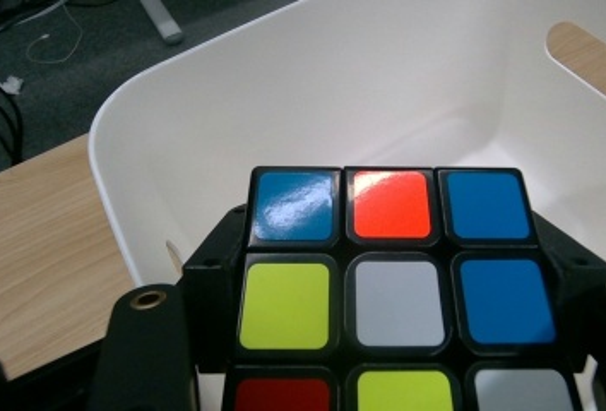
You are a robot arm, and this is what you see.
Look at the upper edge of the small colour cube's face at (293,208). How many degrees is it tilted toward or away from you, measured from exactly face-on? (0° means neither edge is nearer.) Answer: Away by 31 degrees.
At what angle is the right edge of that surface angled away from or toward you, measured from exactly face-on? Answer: Toward by 8 degrees.
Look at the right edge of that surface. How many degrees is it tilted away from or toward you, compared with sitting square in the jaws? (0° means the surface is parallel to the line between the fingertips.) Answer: Toward by 1 degree.
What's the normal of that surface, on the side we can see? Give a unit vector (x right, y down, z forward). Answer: (-0.10, -0.51, -0.85)
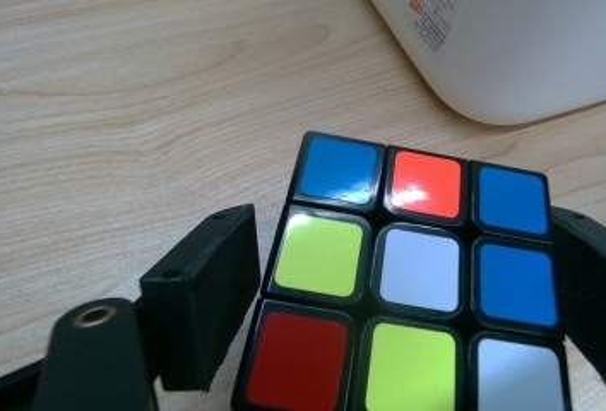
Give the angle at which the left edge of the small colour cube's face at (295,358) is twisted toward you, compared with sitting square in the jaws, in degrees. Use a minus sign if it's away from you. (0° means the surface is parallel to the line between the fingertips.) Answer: 4
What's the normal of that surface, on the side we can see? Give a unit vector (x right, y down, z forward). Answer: (-0.06, -0.44, -0.90)
